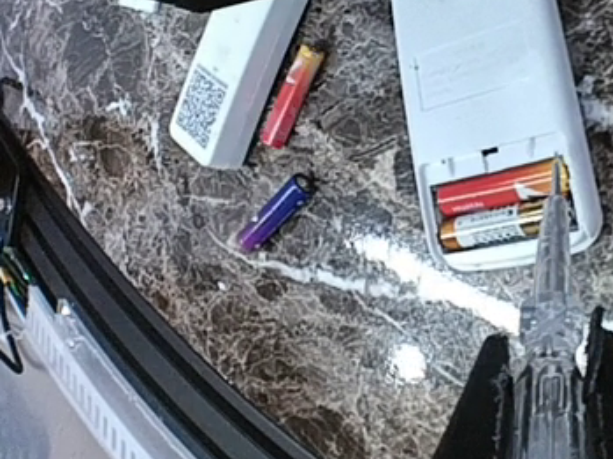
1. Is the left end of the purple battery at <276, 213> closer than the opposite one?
No
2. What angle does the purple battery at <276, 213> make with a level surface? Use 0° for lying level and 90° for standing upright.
2°
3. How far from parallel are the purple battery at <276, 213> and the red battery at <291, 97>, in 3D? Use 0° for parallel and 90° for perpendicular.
23°
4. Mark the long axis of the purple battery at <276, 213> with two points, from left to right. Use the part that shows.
<242, 247> and <310, 179>
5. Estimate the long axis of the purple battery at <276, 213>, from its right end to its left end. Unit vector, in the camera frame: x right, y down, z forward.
[-0.60, 0.56, 0.57]
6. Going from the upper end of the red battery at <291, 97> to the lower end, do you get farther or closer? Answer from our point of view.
Farther
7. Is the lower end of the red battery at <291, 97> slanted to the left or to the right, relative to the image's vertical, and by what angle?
24° to the left
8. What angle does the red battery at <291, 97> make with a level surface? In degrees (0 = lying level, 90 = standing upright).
0°
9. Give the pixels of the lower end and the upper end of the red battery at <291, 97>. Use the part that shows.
<270, 147> and <313, 48>
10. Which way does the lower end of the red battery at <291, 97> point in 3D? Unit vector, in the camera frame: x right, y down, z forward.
[-0.37, 0.83, 0.40]
